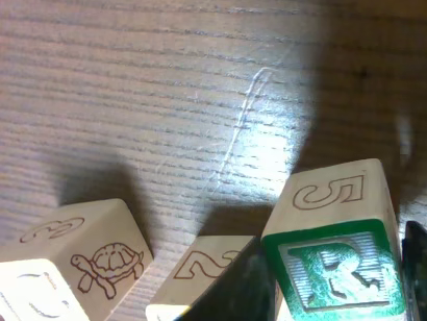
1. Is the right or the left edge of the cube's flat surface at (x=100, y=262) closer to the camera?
the left edge
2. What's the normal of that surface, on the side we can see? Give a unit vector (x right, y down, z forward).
x=0.84, y=-0.16, z=-0.51
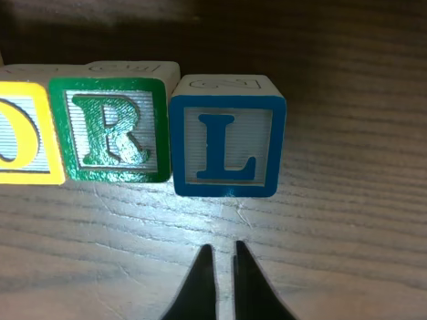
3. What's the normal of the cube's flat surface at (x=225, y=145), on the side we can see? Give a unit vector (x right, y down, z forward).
x=-0.01, y=0.41, z=-0.91
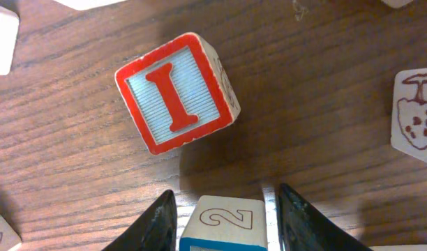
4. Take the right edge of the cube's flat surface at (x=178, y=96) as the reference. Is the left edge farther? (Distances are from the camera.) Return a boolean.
true
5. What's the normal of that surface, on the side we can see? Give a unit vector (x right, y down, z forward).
x=-0.20, y=0.15, z=-0.97
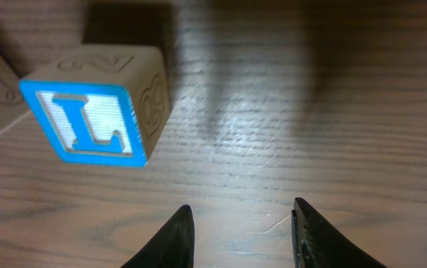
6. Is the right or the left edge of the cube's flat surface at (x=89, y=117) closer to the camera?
the right edge
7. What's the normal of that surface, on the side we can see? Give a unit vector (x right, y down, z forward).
x=-0.12, y=0.61, z=-0.79
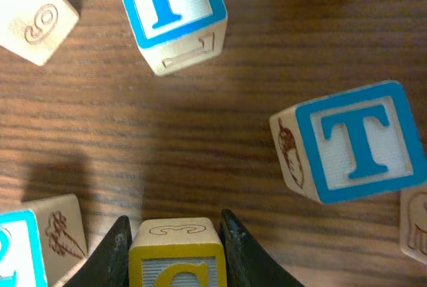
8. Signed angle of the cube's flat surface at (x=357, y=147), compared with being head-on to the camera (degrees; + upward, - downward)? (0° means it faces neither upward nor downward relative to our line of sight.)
1
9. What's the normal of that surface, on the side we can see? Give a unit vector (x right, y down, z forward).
x=0.03, y=-0.03, z=-1.00
